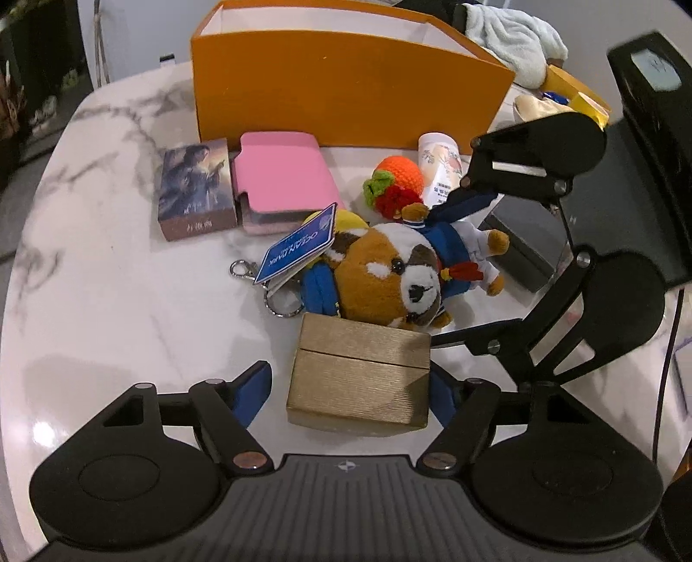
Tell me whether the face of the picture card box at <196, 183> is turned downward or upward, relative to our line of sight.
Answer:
Upward.
